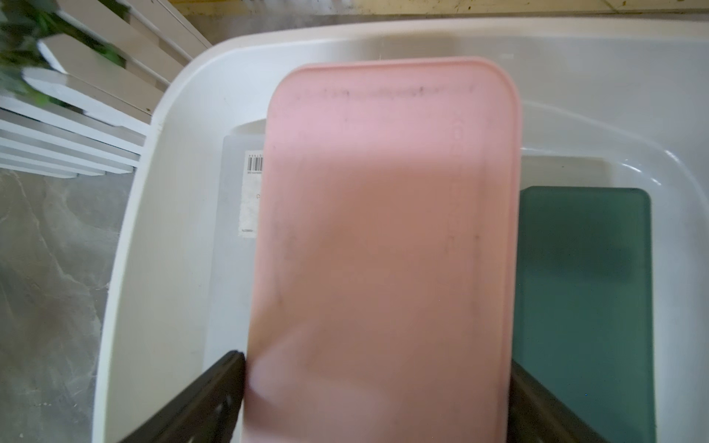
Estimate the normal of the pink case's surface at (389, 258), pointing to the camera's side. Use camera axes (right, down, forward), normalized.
[-0.19, -0.02, -0.98]
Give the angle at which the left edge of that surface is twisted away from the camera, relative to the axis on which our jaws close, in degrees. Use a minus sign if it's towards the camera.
9
